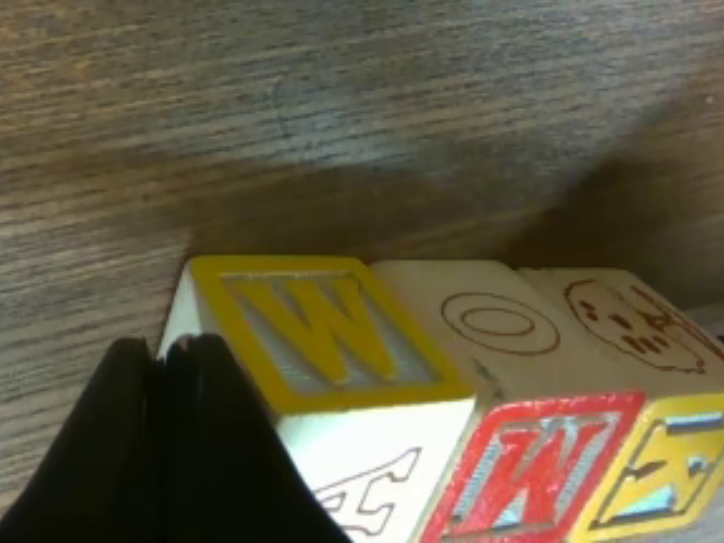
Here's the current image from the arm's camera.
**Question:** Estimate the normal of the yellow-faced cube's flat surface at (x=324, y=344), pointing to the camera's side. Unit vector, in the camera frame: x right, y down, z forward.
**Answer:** (0.30, -0.80, -0.51)

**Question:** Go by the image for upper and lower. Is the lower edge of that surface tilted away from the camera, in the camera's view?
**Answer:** nope

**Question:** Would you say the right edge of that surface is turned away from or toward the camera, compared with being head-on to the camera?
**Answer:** away

